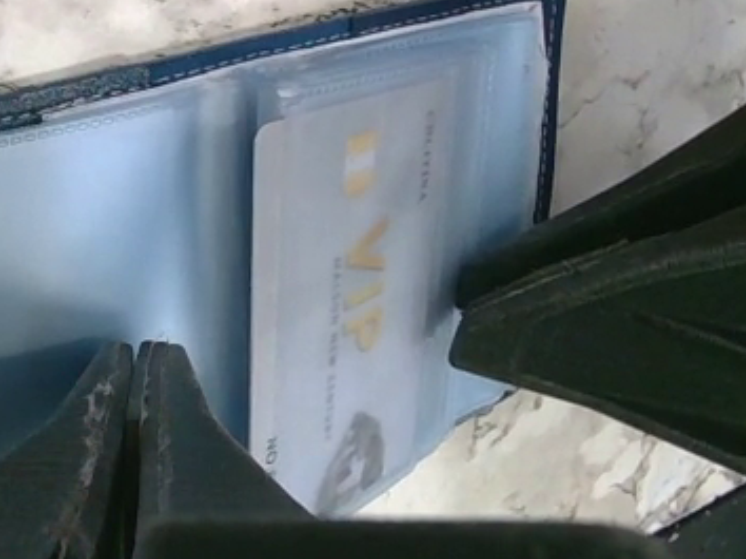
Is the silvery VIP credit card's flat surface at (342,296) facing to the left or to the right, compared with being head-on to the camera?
To the right.
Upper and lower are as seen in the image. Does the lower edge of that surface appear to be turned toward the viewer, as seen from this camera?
No.
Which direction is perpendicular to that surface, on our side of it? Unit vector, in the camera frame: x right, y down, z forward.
[0.71, 0.25, -0.65]
